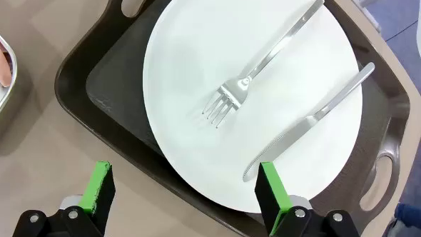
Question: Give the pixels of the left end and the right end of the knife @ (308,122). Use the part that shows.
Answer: (239,174) and (374,64)

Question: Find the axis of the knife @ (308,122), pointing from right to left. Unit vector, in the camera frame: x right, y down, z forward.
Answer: [-0.83, 0.54, -0.14]

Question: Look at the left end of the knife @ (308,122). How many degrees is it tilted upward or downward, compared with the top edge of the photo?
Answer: 39° down.

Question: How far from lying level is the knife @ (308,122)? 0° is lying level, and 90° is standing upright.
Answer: 6°.

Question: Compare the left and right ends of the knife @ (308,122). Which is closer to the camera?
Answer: Left.

